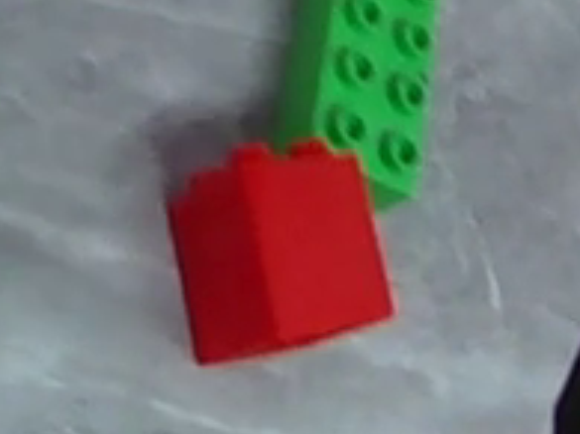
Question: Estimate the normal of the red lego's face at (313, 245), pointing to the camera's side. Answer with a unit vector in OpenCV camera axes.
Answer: [0.57, -0.25, -0.78]

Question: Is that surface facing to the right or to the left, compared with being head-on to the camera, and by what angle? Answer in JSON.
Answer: {"direction": "right", "degrees": 37}

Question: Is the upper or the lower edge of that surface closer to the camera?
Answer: Lower

